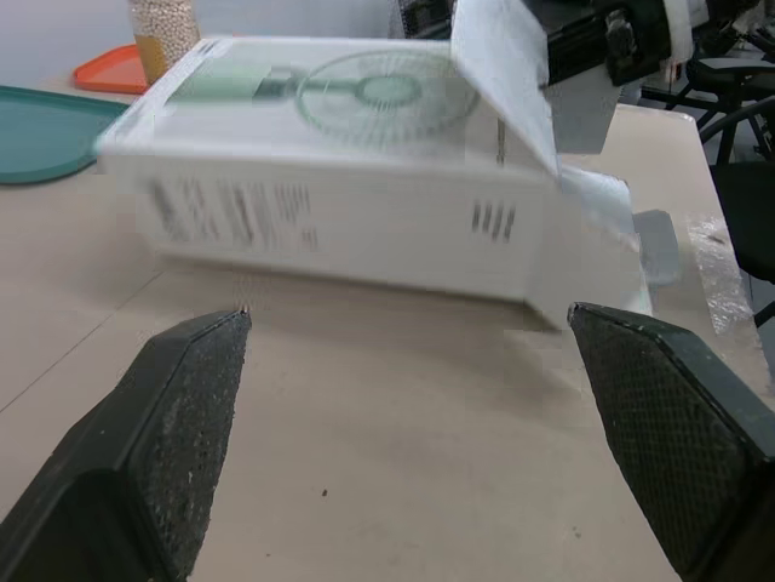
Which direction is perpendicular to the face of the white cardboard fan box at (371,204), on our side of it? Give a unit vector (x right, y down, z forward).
x=-0.20, y=0.64, z=-0.74
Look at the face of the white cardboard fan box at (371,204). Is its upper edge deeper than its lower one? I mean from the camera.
no
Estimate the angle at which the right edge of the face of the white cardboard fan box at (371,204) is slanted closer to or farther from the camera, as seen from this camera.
15 degrees closer to the camera
